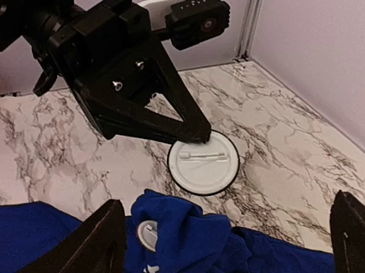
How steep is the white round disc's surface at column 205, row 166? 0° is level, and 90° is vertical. 25 degrees
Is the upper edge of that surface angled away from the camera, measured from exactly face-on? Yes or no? yes
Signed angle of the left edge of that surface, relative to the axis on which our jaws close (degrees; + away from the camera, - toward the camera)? -5
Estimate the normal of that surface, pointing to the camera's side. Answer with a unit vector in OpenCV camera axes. [-0.04, -0.40, -0.92]
